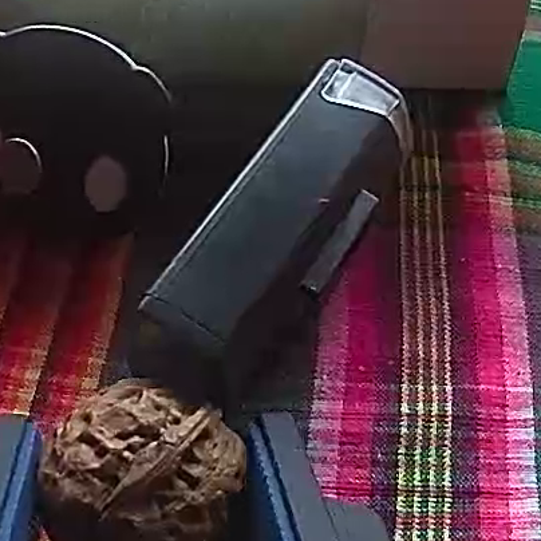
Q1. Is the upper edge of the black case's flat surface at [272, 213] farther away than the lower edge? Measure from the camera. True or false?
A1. True

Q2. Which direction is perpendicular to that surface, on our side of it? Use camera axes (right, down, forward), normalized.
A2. [0.22, -0.47, -0.85]

